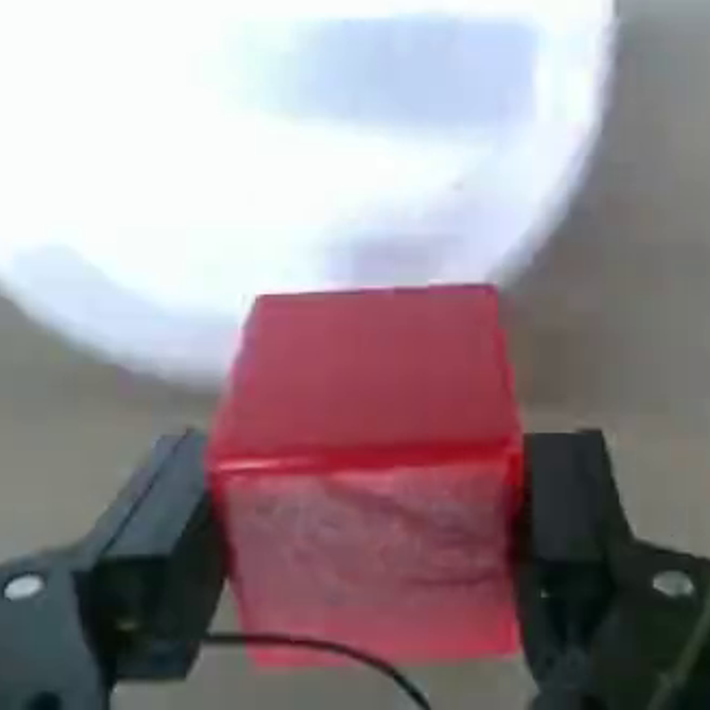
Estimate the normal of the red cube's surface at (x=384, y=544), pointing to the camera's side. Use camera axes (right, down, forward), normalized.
(-0.09, 0.52, -0.85)

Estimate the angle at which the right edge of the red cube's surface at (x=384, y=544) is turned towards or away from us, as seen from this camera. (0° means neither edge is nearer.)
Towards us by 4 degrees.

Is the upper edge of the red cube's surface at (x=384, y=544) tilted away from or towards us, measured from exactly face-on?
Towards us.

